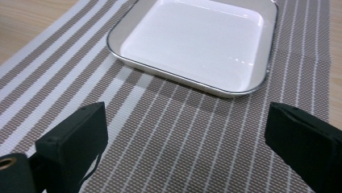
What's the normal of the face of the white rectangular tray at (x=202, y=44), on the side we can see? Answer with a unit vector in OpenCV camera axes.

[-0.01, -0.51, -0.86]

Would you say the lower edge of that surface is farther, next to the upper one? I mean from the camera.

no

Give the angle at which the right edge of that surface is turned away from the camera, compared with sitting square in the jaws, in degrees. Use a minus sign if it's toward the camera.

-1

